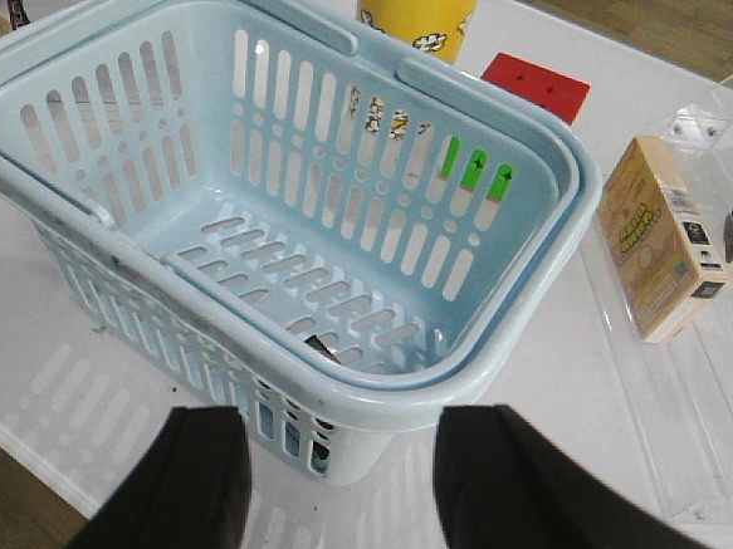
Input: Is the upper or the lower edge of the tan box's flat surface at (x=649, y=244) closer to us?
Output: Lower.
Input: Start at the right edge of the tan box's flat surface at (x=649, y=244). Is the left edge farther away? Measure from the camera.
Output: Yes.
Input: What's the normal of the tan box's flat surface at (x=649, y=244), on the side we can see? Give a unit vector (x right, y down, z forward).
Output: (-0.98, -0.08, -0.16)
